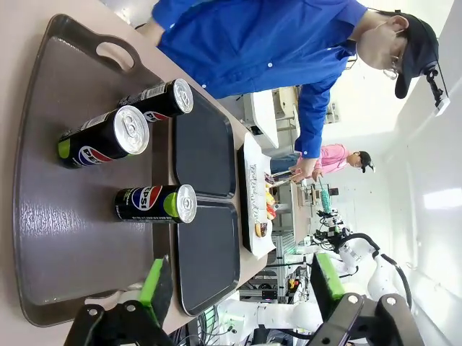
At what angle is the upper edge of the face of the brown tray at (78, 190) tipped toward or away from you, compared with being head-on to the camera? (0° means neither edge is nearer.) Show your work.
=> Normal (right, down, forward): x=0.92, y=-0.13, z=-0.37
Result: 6 degrees away
